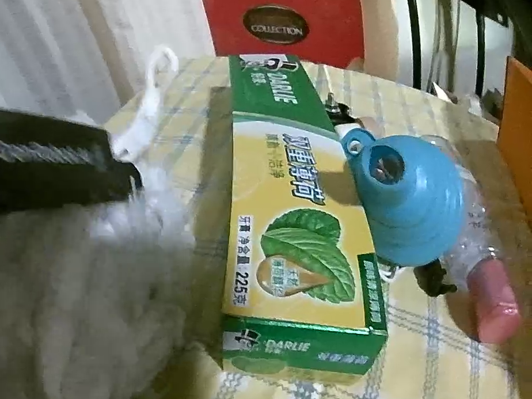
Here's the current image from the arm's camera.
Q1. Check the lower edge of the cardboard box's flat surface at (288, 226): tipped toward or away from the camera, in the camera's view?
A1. Toward

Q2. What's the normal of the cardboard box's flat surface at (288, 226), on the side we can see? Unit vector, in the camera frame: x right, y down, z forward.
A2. [0.04, -0.75, -0.66]

